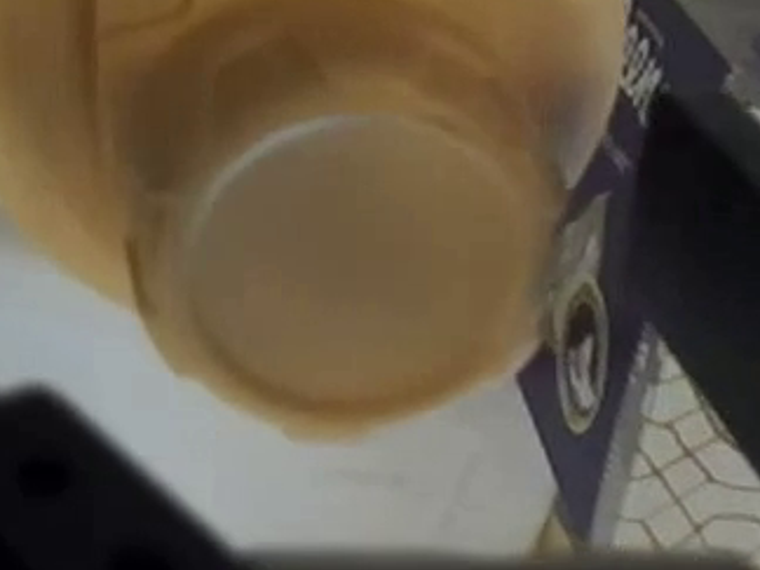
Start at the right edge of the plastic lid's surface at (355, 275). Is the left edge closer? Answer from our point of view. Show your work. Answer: Normal (right, down, forward): x=0.26, y=0.57, z=-0.78
Result: yes
